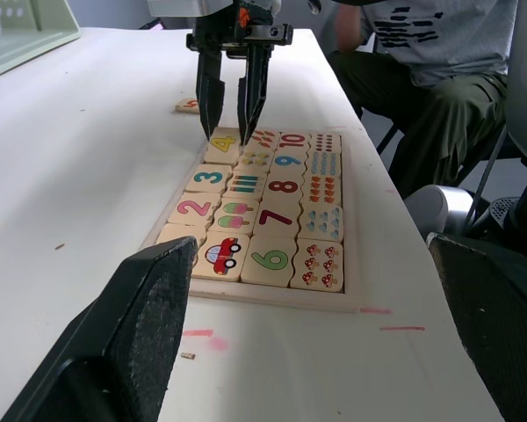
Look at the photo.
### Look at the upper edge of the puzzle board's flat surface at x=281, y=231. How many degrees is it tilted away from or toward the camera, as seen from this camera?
away by 48°

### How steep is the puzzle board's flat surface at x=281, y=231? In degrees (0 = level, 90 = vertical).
1°

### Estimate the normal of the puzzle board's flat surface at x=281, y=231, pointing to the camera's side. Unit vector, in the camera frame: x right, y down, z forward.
[-0.01, -0.78, -0.63]

